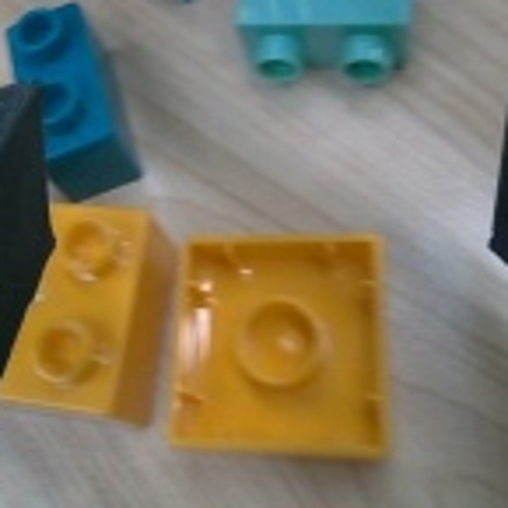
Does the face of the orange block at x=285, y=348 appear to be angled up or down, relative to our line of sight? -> up
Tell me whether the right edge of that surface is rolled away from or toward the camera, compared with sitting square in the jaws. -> toward the camera
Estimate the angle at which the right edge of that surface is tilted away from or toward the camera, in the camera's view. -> 8° toward the camera
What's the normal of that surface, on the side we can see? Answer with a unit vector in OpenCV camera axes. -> x=-0.17, y=-0.29, z=-0.94
